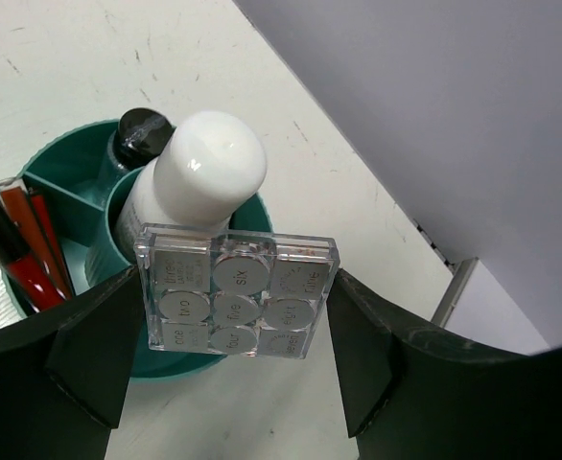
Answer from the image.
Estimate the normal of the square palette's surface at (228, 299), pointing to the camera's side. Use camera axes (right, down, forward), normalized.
(0.03, 0.59, -0.81)
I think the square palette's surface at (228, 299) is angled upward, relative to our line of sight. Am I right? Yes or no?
No.
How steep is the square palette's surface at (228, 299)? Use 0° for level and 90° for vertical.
63 deg.
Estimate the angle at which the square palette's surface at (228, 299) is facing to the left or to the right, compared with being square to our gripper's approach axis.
To the left by 2 deg.
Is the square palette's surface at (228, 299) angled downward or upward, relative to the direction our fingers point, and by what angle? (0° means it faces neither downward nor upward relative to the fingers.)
Upward by 14 deg.
